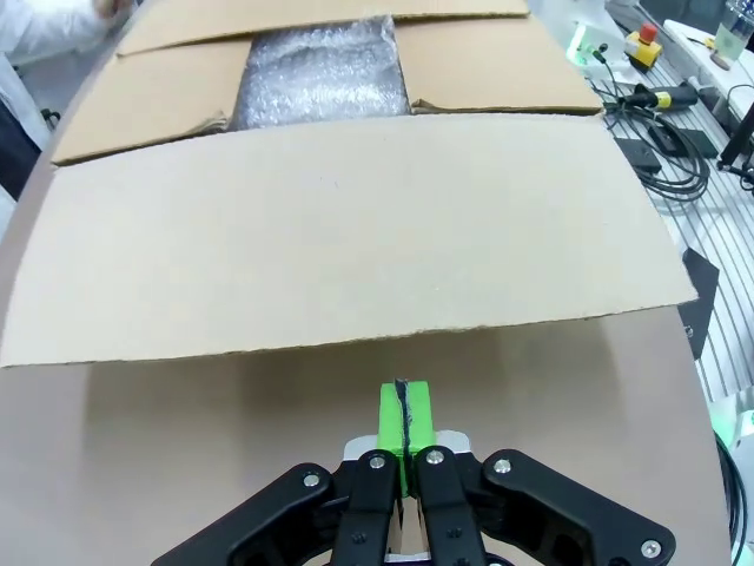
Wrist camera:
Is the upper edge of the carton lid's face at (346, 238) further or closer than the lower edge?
further
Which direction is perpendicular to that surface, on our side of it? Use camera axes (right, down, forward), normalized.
(0.00, -0.52, -0.86)
